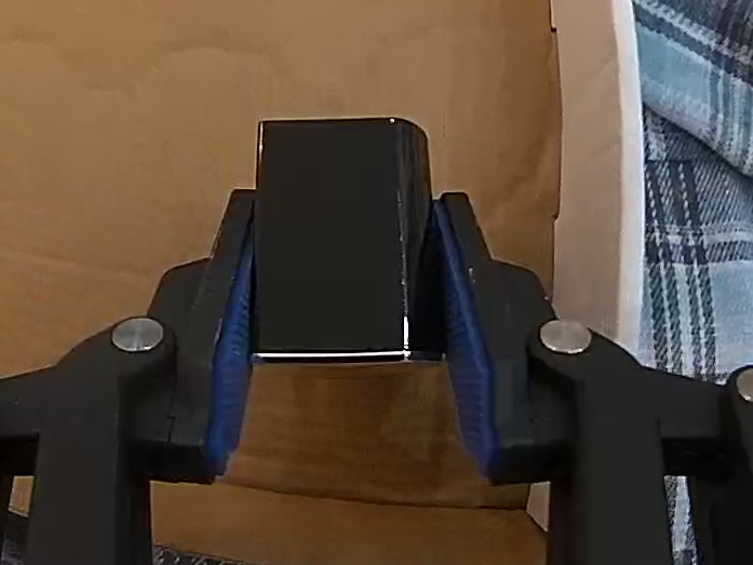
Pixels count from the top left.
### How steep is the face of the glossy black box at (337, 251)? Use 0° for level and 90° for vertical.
10°

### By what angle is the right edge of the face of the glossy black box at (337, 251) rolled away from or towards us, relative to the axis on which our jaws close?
away from us by 1°

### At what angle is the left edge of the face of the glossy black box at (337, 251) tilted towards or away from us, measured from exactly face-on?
towards us by 1°

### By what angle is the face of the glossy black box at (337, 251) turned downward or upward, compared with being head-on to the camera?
upward by 15°

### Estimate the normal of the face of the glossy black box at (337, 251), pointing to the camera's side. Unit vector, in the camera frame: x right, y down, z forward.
(0.07, -0.21, -0.97)

